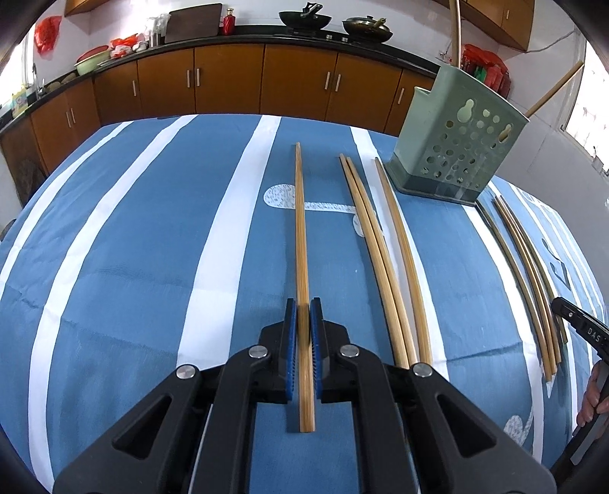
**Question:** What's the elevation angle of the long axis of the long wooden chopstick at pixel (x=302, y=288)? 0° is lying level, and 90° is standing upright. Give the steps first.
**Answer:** Ends: upper (x=297, y=142); lower (x=307, y=432)
Axis, lower to upper (right, down, forward): x=-0.03, y=-0.78, z=0.62
Up: x=0.15, y=-0.62, z=-0.77
Result: 0 deg

